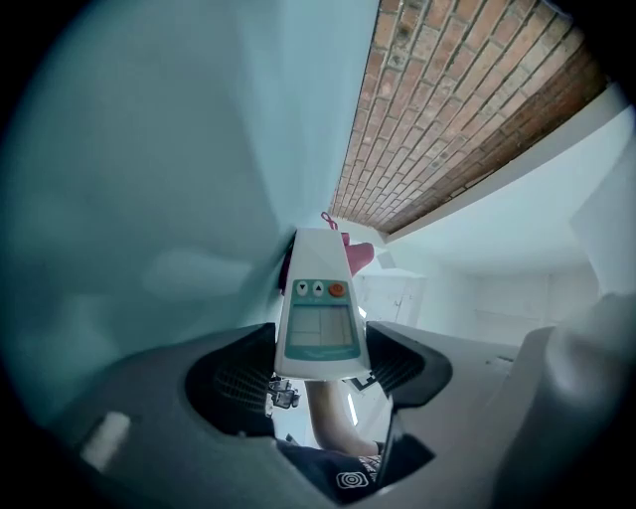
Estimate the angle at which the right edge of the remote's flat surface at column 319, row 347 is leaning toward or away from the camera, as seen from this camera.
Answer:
4° away
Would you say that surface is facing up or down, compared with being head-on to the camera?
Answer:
up
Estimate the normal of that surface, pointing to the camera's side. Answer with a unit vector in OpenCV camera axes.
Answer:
[0.07, -0.81, -0.58]
